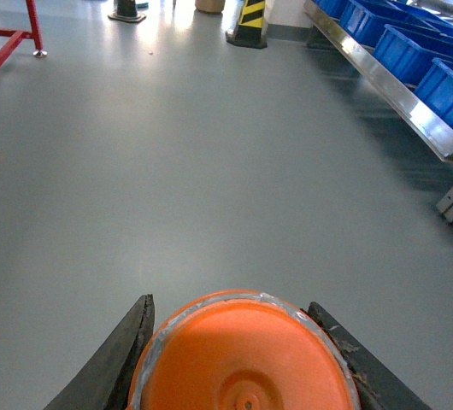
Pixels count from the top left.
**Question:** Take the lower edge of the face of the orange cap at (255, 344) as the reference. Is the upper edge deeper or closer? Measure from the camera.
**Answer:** Deeper

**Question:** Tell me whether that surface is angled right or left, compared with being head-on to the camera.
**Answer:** Right

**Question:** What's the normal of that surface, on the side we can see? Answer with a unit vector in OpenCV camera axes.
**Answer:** x=0.14, y=-0.55, z=-0.83

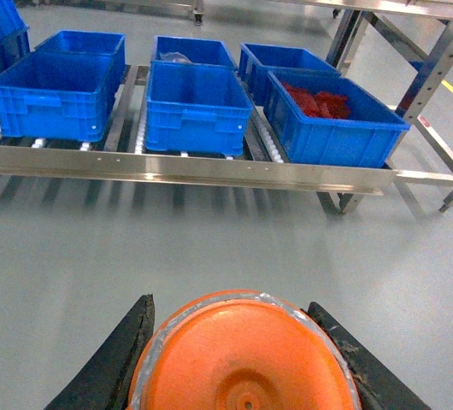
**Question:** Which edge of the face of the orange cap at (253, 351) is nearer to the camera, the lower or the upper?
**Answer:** Lower

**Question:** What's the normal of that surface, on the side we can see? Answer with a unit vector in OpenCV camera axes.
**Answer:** x=0.05, y=-0.60, z=-0.79

